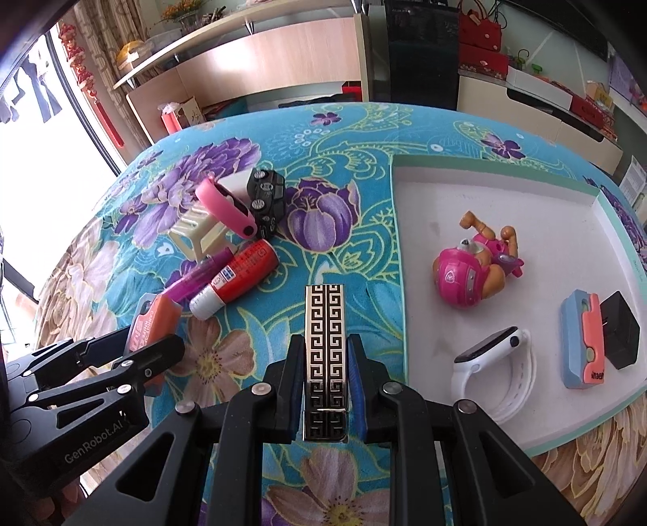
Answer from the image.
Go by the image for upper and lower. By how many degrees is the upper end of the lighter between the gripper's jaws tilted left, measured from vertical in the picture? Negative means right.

-1

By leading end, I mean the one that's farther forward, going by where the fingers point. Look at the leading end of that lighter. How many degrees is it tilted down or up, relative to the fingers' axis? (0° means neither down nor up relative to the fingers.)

up by 48°

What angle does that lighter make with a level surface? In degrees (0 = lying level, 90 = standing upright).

3°

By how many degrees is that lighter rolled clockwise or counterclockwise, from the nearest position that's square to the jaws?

clockwise by 1°

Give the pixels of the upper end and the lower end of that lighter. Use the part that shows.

(326, 283) and (324, 442)

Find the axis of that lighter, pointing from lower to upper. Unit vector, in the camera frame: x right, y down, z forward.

x=0.01, y=-0.86, z=0.51

